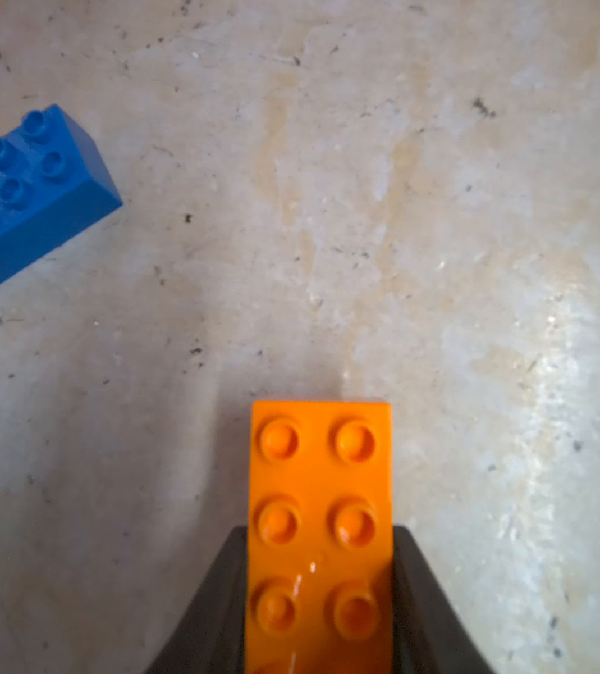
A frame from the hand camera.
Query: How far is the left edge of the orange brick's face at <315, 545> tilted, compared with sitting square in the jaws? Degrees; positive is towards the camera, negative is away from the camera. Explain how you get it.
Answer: Normal (right, down, forward): (-0.07, -0.29, -0.96)
Line between the fingertips: (1.00, 0.00, -0.04)
Result: -1
